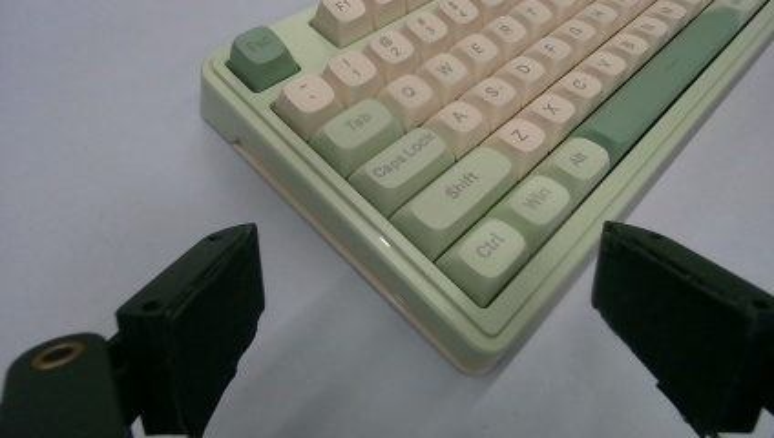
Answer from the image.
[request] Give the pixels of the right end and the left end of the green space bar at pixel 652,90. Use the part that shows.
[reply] 733,12 and 589,152
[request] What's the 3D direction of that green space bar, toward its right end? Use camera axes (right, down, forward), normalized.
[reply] x=0.72, y=-0.57, z=0.39
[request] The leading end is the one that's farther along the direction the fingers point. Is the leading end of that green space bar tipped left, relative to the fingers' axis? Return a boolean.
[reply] False
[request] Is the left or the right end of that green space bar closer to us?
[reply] Left.
